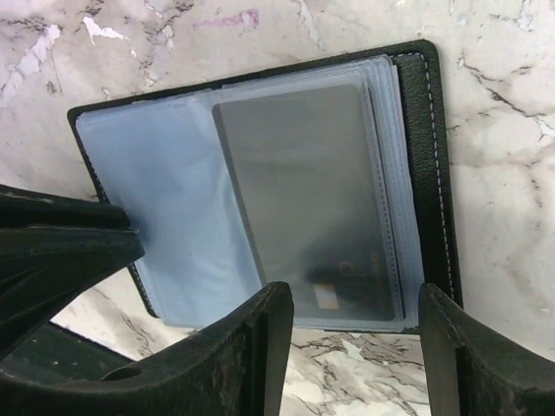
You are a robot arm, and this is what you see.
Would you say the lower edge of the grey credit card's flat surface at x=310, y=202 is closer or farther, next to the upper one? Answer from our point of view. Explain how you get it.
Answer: Normal (right, down, forward): [-0.44, 0.34, -0.83]
Result: Farther
